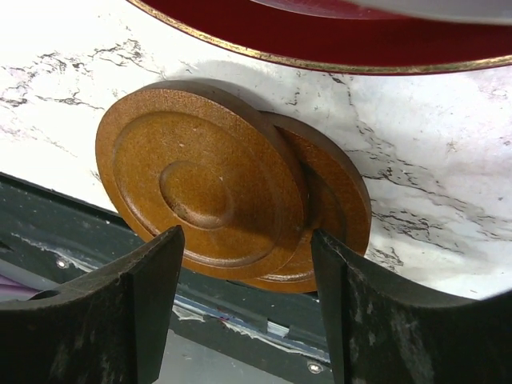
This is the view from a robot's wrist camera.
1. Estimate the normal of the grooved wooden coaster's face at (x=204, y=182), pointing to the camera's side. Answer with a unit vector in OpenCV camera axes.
(-0.35, 0.56, -0.75)
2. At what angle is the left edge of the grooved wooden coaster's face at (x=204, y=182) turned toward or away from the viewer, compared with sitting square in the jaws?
Away by 20°
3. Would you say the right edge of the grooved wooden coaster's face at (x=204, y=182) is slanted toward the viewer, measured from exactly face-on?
Yes
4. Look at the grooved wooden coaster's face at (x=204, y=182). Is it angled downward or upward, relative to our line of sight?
Down
